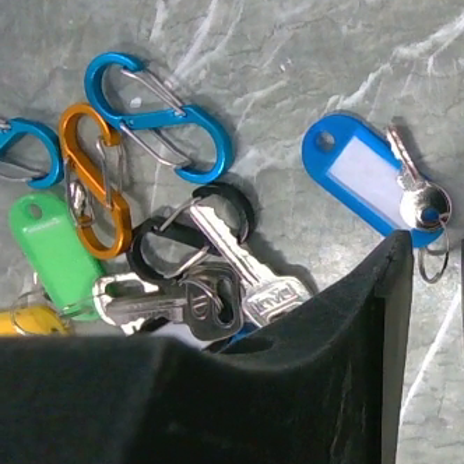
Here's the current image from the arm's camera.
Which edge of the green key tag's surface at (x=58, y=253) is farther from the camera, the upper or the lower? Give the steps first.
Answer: Normal (right, down, forward): [-0.42, 0.32, -0.85]
Result: the lower edge
